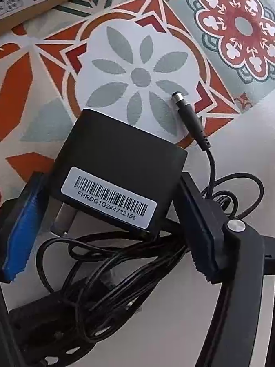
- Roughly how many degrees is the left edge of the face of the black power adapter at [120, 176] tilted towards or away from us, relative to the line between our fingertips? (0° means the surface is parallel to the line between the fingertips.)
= towards by 2°
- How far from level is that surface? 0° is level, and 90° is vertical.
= 8°
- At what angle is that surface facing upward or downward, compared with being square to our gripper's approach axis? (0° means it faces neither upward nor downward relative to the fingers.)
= up by 36°
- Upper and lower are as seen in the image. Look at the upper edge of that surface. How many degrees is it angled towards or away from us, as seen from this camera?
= away by 7°
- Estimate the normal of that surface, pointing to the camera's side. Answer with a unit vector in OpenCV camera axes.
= [0.16, -0.09, -0.98]
